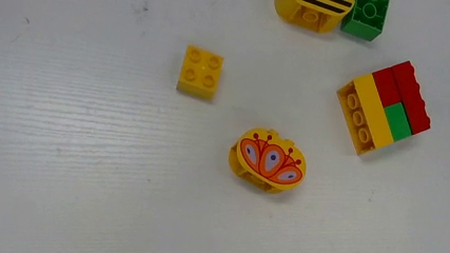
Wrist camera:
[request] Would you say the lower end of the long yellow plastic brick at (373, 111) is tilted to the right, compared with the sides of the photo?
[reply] Yes
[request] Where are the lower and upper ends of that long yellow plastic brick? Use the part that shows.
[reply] (385, 145) and (361, 76)
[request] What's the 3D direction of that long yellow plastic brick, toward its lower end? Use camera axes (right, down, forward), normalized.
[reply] x=0.36, y=0.91, z=-0.18
